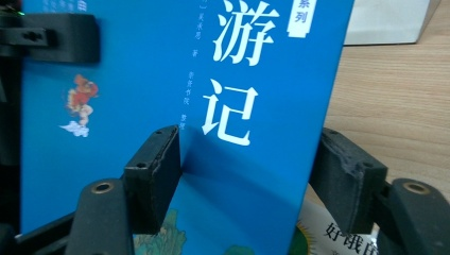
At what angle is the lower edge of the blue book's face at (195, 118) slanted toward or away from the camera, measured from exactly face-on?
4 degrees away
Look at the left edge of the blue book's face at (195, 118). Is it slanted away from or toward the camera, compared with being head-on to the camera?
Away
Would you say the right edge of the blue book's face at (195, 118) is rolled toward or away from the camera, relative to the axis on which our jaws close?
Toward
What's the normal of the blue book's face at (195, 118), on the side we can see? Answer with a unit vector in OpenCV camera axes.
x=-0.36, y=0.09, z=-0.93
